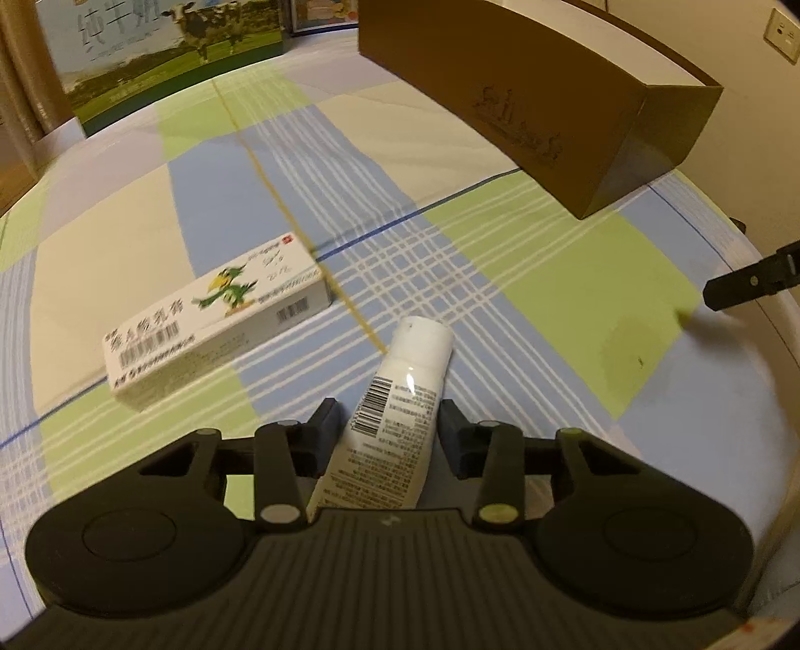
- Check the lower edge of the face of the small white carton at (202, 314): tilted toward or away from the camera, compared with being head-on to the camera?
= toward
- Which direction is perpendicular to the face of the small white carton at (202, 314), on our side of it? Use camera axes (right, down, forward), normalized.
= [0.05, -0.49, -0.87]
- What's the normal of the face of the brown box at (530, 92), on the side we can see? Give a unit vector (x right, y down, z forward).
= [-0.84, 0.46, -0.28]
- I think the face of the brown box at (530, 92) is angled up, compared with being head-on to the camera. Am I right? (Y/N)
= N
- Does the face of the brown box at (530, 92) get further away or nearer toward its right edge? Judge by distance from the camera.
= nearer
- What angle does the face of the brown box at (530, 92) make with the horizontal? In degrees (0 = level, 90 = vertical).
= 88°
